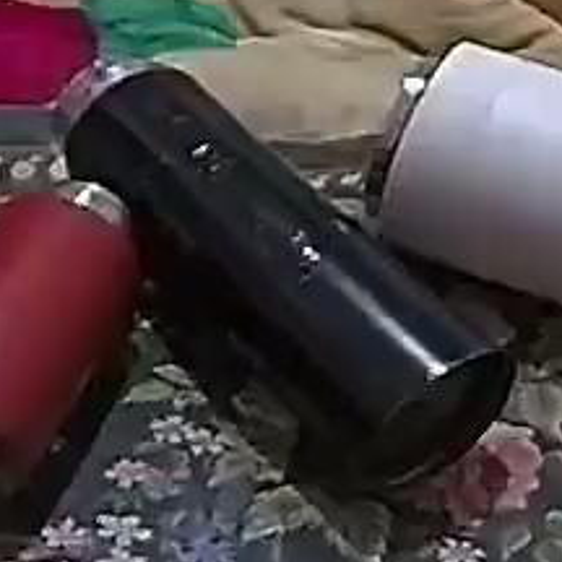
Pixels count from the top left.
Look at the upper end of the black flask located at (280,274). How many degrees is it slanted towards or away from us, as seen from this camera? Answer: away by 33 degrees
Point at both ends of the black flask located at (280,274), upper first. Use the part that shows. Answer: (112,77) and (452,464)
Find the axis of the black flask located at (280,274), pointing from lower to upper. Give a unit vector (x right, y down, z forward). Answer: (-0.54, -0.65, 0.53)
